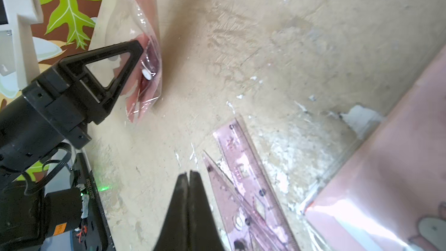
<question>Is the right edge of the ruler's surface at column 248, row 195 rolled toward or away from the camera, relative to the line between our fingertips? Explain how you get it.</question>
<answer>Normal (right, down, forward): x=-0.60, y=0.03, z=-0.80
Line between the fingertips: x=0.99, y=-0.01, z=0.17
Result: Toward the camera.</answer>
